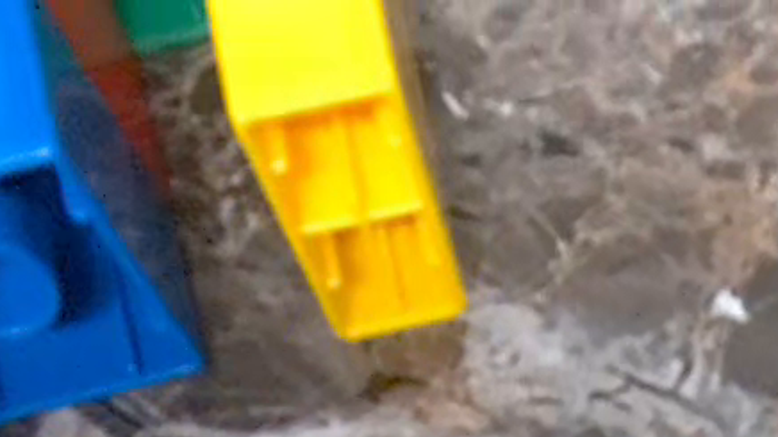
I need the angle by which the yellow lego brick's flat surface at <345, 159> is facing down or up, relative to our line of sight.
Down by 48°
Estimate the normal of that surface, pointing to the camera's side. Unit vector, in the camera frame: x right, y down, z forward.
(0.08, 0.76, -0.64)
